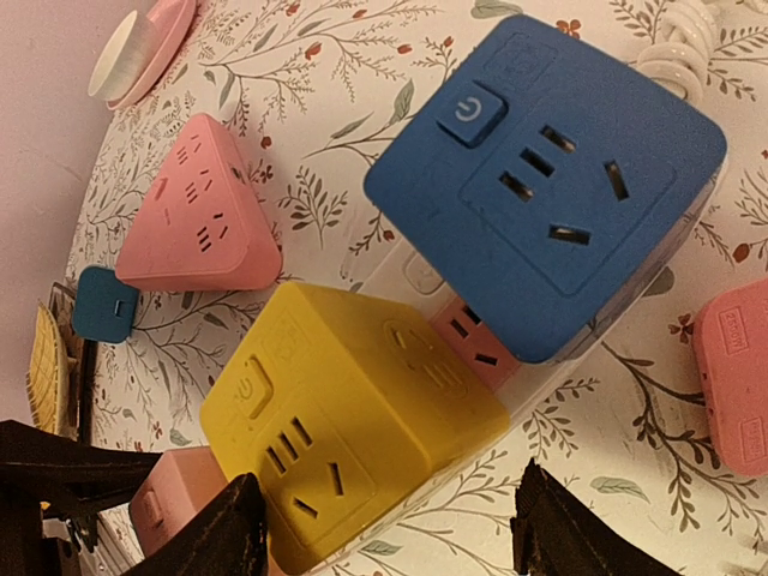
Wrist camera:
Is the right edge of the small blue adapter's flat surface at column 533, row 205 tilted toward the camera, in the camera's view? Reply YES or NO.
YES
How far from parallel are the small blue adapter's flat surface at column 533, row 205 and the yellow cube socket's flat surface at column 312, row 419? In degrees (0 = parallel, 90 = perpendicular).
1 degree
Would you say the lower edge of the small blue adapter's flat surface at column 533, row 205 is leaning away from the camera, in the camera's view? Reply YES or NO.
NO
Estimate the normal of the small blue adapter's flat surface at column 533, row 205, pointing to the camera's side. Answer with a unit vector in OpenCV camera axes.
(-0.51, -0.14, -0.85)
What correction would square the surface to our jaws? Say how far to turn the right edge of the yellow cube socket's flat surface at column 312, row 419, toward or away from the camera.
turn it away from the camera by 31 degrees
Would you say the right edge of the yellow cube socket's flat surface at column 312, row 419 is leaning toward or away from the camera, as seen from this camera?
toward the camera
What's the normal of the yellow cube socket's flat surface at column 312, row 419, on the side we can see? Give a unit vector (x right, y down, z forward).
(-0.52, -0.15, -0.84)
